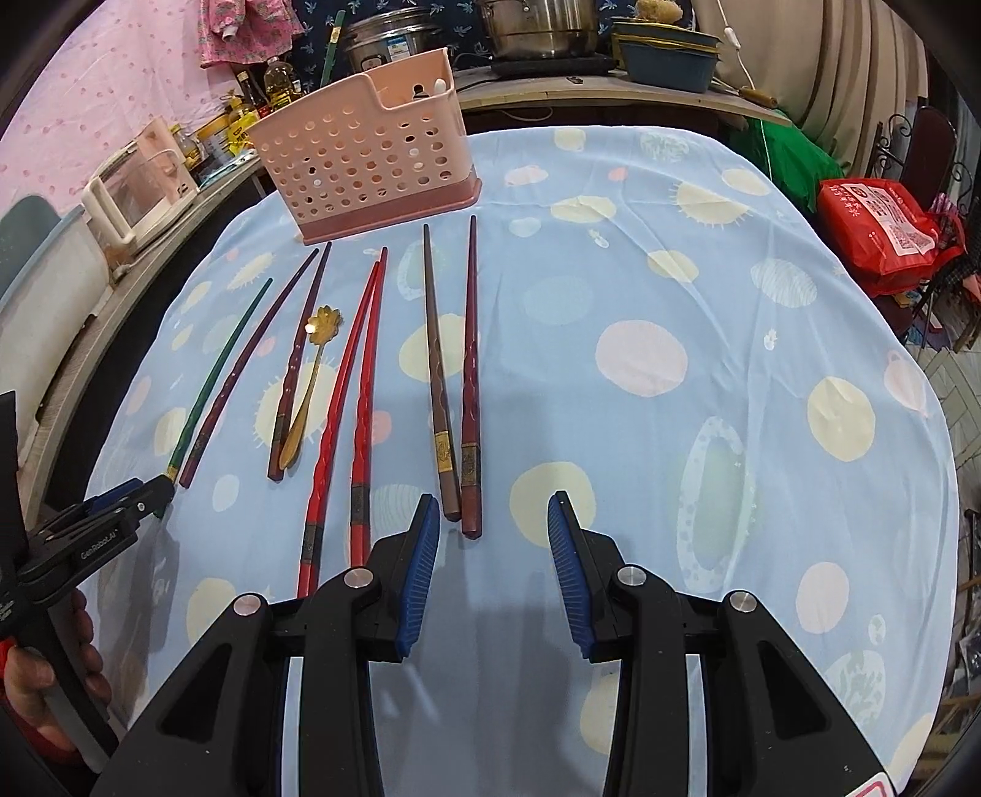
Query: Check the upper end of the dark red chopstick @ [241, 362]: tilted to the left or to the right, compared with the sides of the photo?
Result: Right
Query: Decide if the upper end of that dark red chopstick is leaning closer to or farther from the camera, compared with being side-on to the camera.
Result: Farther
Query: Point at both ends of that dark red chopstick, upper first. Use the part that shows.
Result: [318, 248] and [182, 487]
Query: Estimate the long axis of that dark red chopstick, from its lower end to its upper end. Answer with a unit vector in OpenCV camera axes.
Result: (0.17, -0.83, 0.53)
